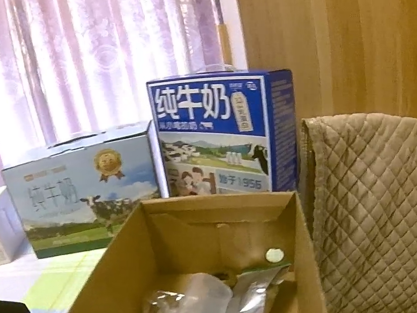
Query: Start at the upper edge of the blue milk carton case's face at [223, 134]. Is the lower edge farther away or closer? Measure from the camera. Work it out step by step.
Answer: Normal (right, down, forward): (-0.57, 0.30, -0.77)
Result: Farther away.
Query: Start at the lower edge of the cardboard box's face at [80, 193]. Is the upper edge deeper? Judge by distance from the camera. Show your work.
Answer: Normal (right, down, forward): (0.08, 0.29, -0.95)
Result: No.
